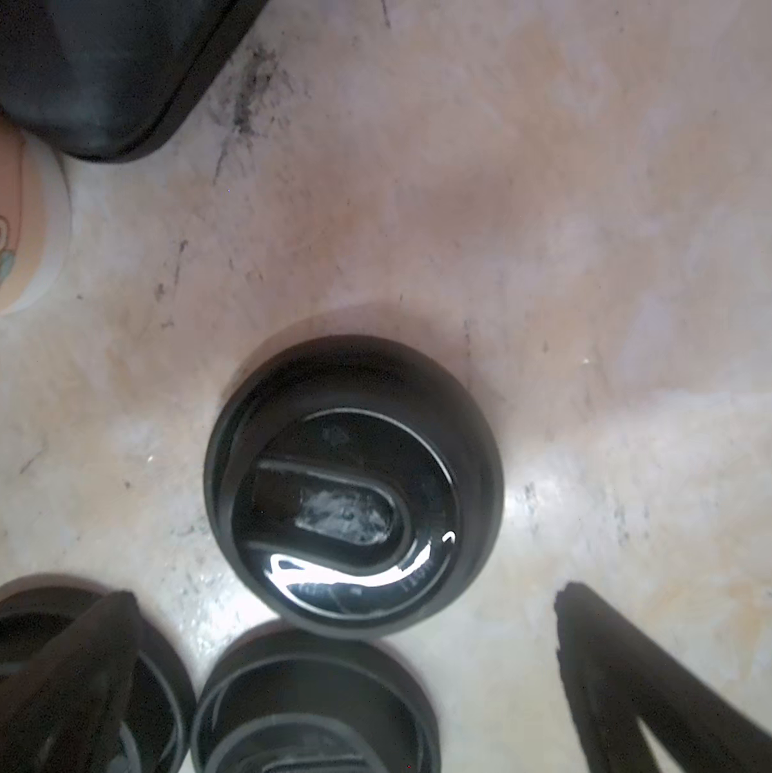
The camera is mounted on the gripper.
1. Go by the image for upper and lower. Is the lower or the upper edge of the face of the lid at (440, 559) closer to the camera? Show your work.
Normal (right, down, forward): [0.02, 0.21, -0.98]
Result: Upper.
